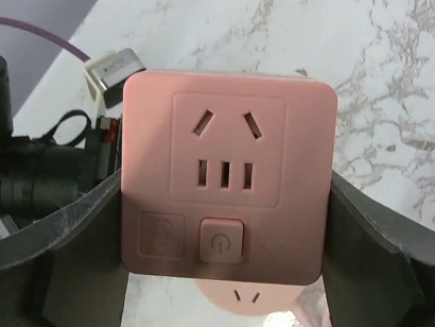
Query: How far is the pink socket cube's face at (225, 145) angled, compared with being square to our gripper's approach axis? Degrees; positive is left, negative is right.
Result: 3
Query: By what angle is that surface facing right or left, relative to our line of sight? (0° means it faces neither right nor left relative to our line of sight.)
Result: 3° left.
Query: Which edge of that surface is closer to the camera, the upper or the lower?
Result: Upper.
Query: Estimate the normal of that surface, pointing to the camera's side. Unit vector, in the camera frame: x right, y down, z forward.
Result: (-0.07, 0.19, -0.98)
